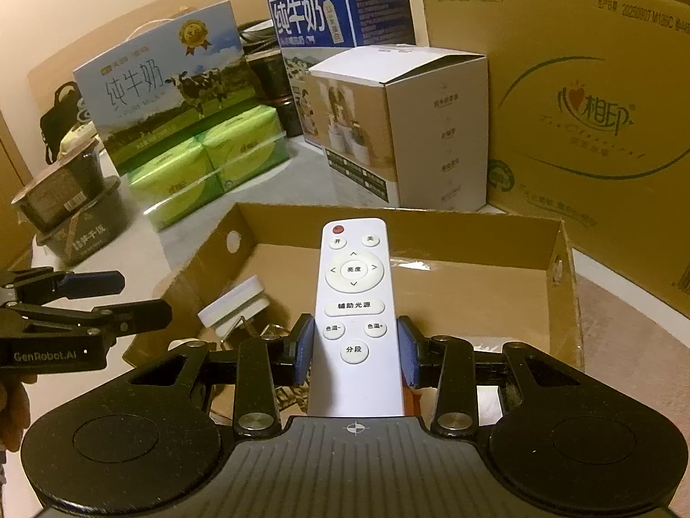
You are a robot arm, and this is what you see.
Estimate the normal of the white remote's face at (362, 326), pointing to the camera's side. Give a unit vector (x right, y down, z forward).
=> [-0.11, -0.71, -0.70]
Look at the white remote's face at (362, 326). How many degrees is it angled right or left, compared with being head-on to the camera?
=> 5 degrees left
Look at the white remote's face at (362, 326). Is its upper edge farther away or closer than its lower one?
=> Farther away
